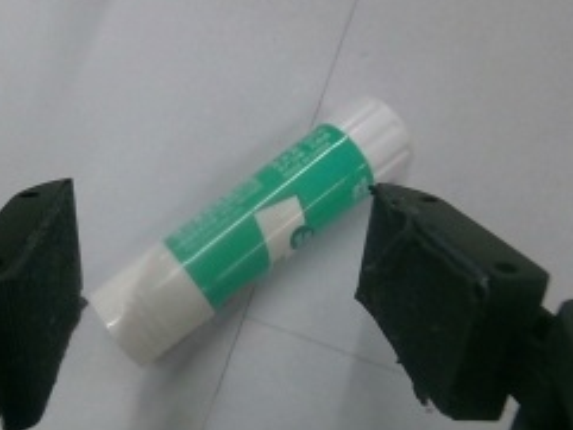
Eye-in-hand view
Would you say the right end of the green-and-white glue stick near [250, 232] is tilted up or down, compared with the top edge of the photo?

up

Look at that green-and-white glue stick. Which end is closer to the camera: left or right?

left

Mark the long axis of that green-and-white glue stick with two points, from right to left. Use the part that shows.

[399, 119] and [112, 336]

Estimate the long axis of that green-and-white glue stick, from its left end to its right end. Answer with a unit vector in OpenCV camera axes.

[0.78, -0.59, 0.22]

